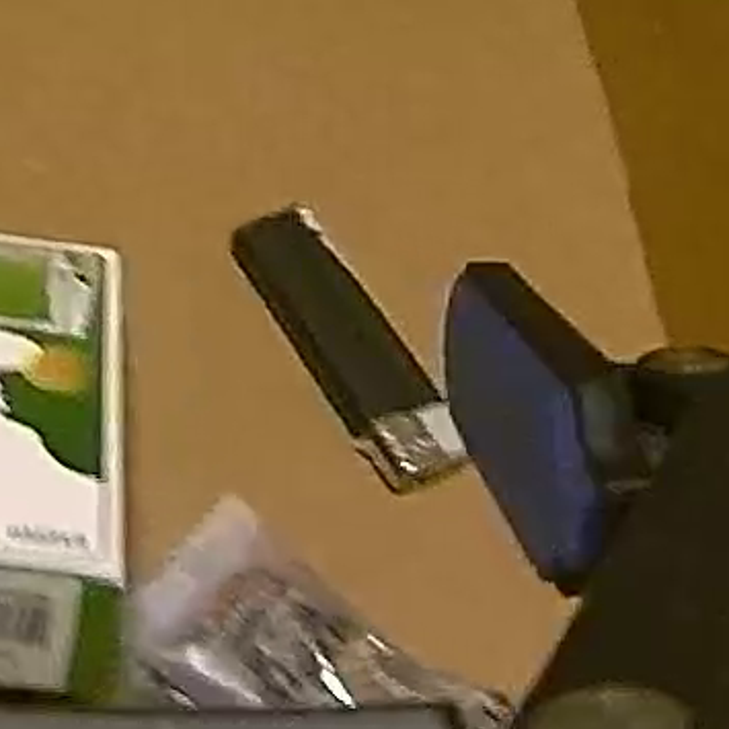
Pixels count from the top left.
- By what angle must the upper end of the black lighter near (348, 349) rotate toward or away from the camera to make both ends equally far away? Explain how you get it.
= Ends: upper (256, 215); lower (440, 482)
Axis, lower to upper (right, down, forward): [-0.53, -0.77, 0.36]
Result: Turn it 22° toward the camera.
